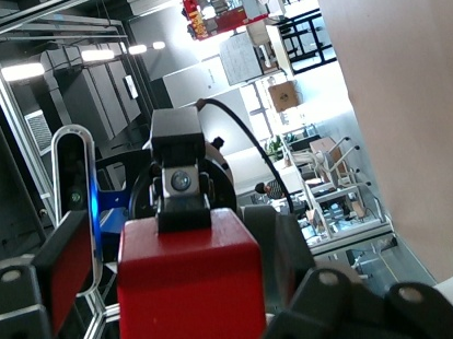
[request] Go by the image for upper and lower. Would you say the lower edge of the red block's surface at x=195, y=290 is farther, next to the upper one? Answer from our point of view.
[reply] yes
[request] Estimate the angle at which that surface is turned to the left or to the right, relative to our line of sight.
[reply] 5° right
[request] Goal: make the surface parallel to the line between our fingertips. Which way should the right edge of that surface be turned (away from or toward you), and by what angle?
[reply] turn it 6° toward me
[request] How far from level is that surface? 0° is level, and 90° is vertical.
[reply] 81°
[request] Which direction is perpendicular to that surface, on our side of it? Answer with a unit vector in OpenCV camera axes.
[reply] x=0.14, y=0.31, z=-0.94
